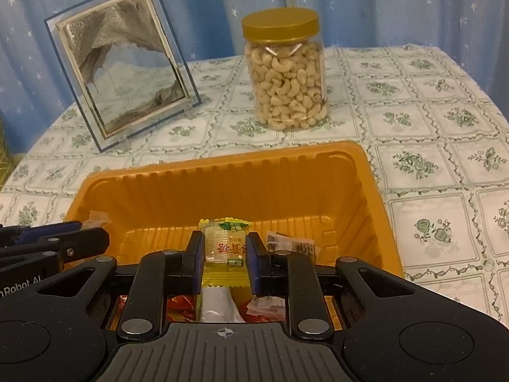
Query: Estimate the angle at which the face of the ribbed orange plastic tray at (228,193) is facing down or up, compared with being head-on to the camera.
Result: 34° down
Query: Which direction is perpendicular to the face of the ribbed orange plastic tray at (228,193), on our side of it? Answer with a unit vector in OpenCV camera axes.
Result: x=-0.06, y=0.54, z=-0.84
